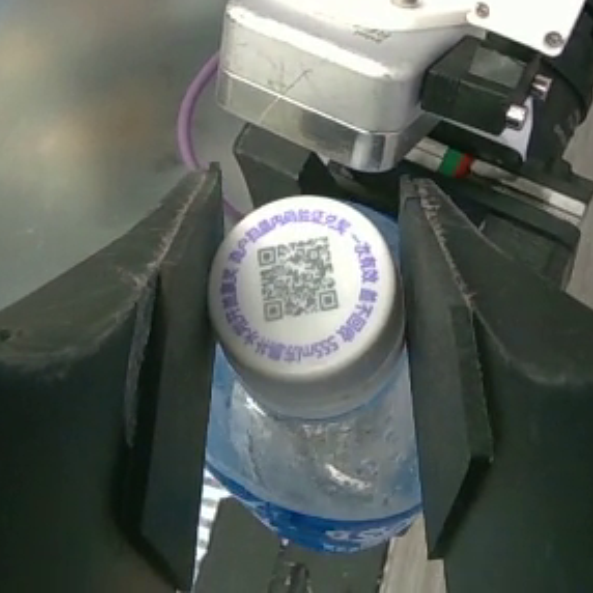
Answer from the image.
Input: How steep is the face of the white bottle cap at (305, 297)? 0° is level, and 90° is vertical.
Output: 9°
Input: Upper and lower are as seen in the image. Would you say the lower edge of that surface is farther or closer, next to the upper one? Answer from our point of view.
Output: closer
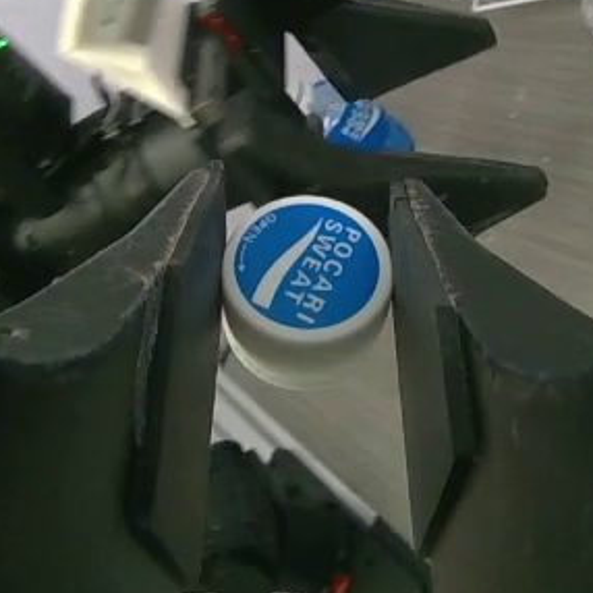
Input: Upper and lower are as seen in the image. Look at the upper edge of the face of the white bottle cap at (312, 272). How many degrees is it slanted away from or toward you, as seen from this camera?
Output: away by 31°
